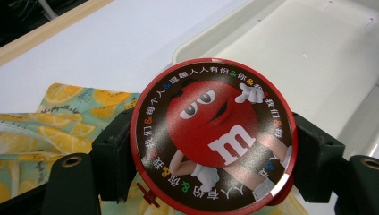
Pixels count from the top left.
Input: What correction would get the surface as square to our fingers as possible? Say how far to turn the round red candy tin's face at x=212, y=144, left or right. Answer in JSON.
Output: {"turn": "left", "degrees": 1}
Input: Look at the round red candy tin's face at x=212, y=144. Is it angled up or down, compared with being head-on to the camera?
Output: Up.
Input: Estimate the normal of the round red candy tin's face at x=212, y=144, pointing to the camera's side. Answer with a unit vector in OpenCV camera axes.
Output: [0.02, -0.40, -0.92]
